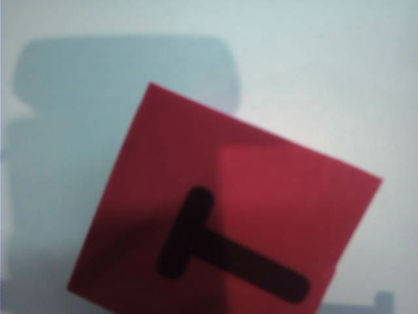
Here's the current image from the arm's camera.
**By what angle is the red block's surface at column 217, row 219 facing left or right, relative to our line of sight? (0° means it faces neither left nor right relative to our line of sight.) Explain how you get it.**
Normal (right, down, forward): (-0.17, 0.03, -0.98)
Result: left by 8°

